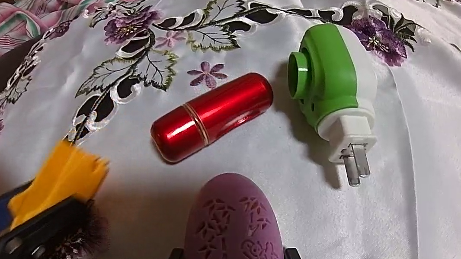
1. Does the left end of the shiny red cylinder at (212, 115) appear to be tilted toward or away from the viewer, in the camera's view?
toward
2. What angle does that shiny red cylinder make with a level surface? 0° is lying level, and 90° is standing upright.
3 degrees
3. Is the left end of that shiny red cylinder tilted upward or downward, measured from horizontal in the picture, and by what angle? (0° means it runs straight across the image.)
30 degrees down
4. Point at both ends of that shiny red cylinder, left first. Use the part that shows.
(157, 149) and (269, 84)
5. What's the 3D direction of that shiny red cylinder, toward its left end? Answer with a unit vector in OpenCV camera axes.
[-0.81, 0.50, -0.30]
